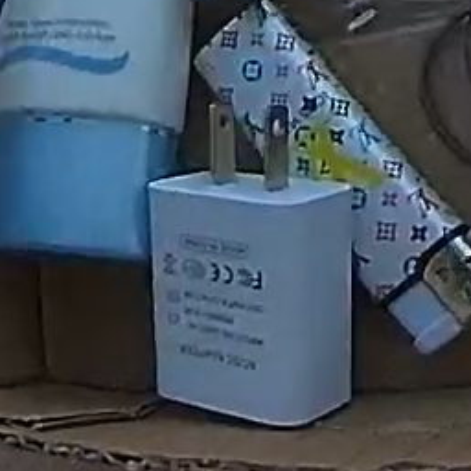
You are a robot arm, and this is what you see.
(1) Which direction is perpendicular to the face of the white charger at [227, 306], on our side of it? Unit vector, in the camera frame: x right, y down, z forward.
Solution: x=-0.61, y=0.17, z=-0.77
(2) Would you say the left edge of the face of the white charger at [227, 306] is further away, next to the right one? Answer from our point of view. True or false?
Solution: true
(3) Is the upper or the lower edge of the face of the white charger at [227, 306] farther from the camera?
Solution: the lower edge
